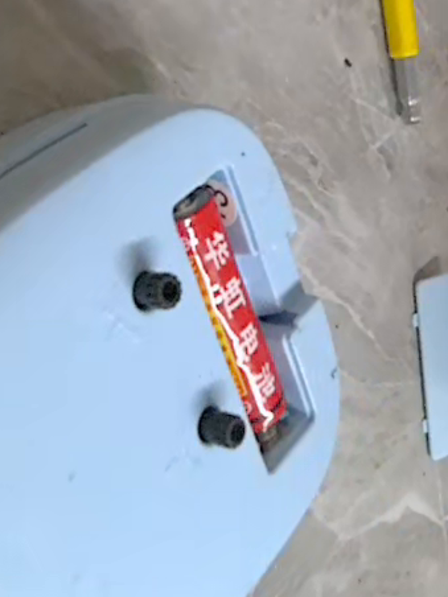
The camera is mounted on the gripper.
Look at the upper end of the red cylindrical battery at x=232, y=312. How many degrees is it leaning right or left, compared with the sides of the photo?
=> 19 degrees left
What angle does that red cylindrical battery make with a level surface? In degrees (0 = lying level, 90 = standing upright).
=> 1 degree
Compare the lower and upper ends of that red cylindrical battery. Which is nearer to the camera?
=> upper
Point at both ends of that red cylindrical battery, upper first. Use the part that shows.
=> x=189, y=191 and x=276, y=437
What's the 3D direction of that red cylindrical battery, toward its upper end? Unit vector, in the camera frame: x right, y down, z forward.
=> x=-0.32, y=-0.83, z=-0.46
